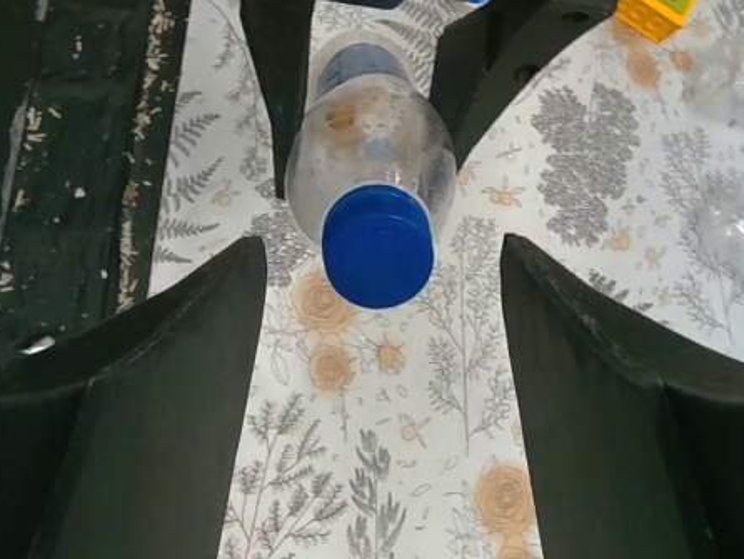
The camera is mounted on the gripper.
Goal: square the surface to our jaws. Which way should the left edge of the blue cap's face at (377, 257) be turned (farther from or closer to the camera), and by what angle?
turn it 4° farther from the camera
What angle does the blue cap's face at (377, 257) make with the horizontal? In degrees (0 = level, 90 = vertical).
35°
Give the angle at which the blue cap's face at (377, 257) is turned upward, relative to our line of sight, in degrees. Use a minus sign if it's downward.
-28
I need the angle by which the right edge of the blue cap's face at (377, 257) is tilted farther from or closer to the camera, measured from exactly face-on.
4° farther
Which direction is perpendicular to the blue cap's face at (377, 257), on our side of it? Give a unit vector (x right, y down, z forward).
x=0.05, y=0.49, z=-0.87
